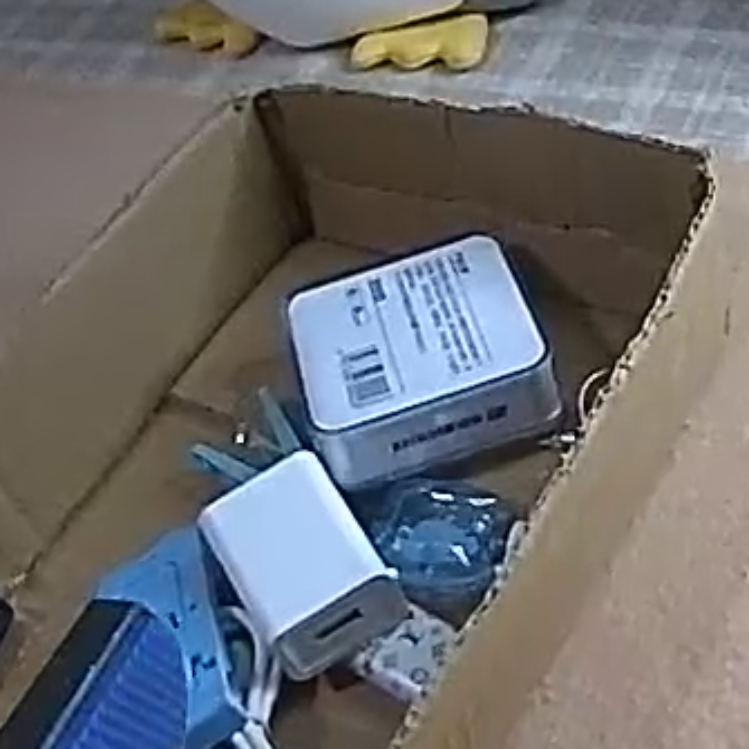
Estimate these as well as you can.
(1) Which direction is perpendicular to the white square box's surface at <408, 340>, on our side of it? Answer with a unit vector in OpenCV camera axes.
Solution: (-0.26, -0.73, -0.63)
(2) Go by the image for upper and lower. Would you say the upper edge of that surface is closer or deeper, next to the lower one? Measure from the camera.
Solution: deeper
